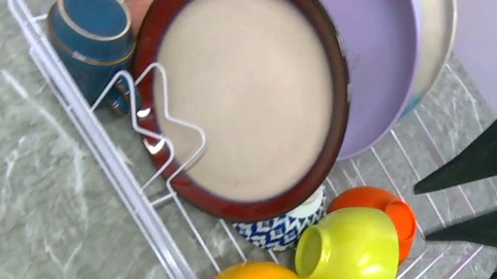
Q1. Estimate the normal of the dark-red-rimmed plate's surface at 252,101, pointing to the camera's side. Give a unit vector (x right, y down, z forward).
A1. [-0.48, 0.12, -0.87]

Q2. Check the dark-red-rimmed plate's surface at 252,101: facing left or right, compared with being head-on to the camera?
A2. left

